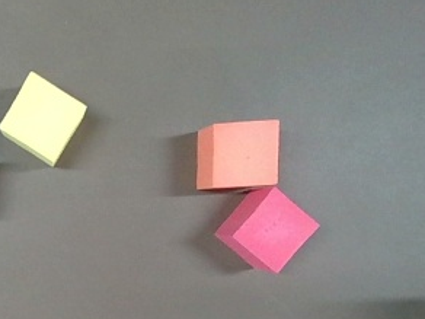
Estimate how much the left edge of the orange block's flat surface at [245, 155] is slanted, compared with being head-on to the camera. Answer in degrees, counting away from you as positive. -18
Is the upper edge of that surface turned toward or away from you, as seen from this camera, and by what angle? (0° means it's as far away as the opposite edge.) 4 deg away
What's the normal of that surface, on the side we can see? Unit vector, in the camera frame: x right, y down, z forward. (0.27, -0.07, -0.96)
